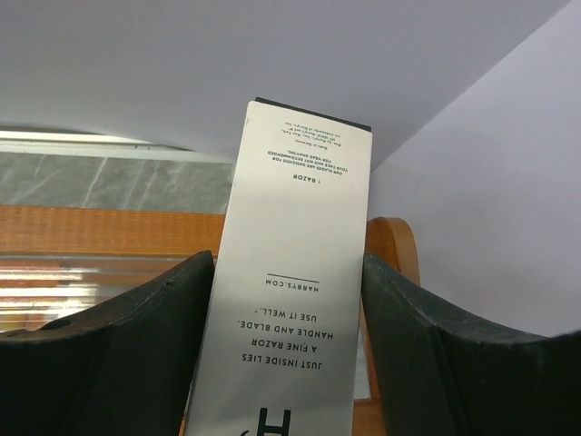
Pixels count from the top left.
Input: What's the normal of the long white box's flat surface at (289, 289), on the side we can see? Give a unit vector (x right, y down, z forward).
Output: (0.26, -0.26, -0.93)
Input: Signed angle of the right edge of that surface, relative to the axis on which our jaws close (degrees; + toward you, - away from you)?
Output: -17
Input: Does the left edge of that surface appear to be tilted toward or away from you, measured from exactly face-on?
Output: Toward
